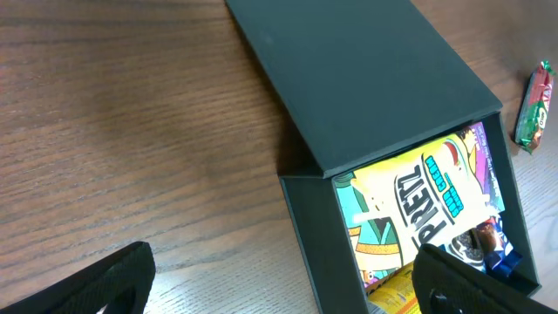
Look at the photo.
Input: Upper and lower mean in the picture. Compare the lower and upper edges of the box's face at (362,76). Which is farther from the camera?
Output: the upper edge
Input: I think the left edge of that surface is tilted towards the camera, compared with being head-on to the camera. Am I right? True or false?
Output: true
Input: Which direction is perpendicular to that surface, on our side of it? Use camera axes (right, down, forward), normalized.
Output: (0.19, -0.45, -0.87)
